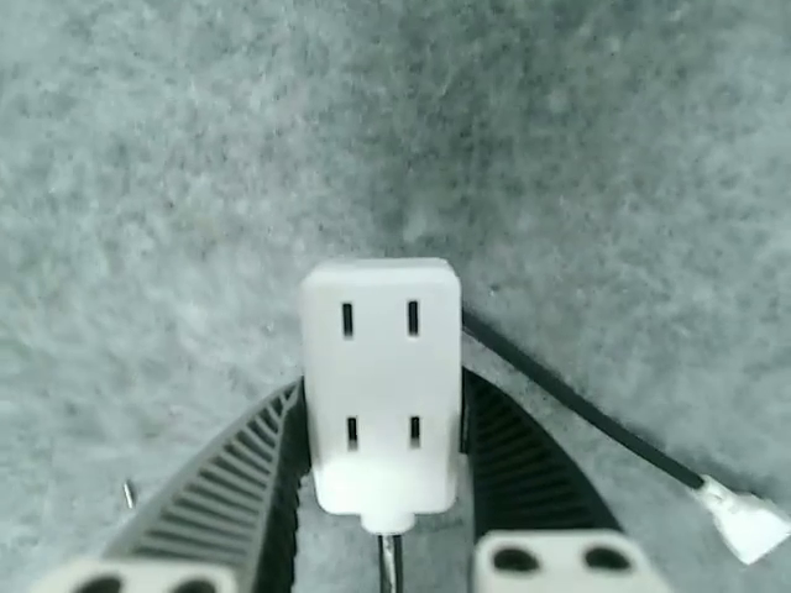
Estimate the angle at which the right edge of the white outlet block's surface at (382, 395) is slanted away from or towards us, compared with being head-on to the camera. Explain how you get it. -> Normal (right, down, forward): [0.01, 0.26, -0.97]
Result: 1 deg towards us
